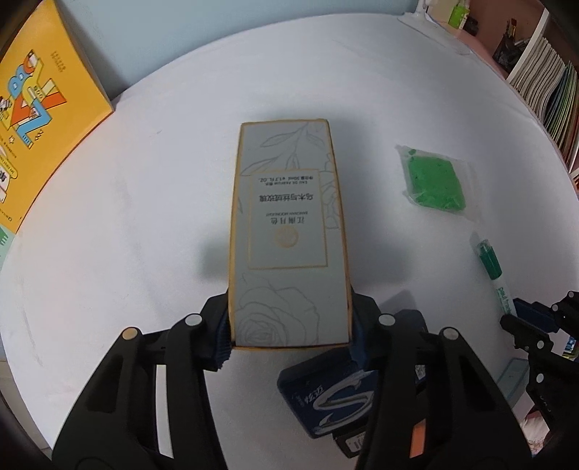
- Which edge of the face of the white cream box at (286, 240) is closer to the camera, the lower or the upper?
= Lower
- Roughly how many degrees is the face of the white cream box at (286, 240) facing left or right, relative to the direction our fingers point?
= Left by 2 degrees
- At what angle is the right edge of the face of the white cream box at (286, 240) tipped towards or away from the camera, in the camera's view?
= Towards by 2 degrees
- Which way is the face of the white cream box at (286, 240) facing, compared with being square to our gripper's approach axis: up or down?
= Up
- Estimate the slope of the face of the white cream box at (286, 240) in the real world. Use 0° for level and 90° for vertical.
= 1 degree
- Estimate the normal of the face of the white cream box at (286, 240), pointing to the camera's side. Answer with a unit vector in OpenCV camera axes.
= (-0.02, -0.25, -0.97)
